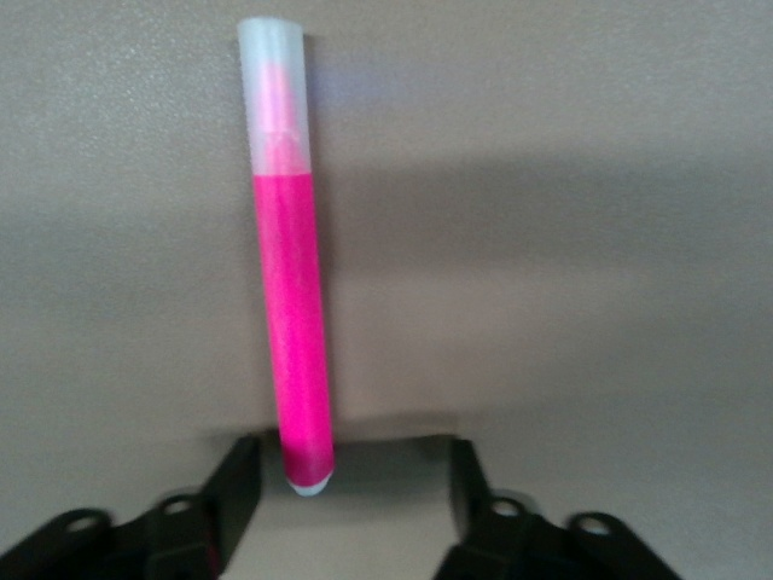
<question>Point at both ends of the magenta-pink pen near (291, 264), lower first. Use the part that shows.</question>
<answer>(313, 494) and (269, 18)</answer>
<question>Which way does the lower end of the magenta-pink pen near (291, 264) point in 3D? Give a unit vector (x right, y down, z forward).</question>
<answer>x=0.04, y=0.97, z=0.26</answer>
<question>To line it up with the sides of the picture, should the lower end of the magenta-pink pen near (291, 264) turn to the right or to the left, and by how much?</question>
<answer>Turn it to the left by 5 degrees.</answer>
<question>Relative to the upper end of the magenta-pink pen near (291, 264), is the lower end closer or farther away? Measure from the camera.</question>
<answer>Farther away.</answer>
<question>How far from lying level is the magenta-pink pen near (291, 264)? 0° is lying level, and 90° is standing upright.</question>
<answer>1 degree.</answer>
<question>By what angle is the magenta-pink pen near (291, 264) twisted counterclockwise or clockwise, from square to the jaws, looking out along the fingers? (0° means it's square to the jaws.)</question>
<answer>Counterclockwise by 1 degree.</answer>
